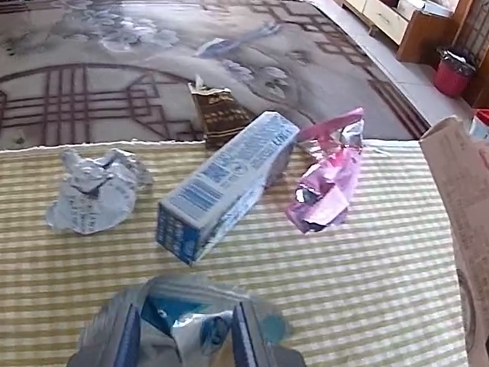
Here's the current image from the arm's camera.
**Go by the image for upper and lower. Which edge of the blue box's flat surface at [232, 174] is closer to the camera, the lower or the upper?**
Lower

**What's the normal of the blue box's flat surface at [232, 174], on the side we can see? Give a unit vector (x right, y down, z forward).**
[0.21, -0.67, -0.71]

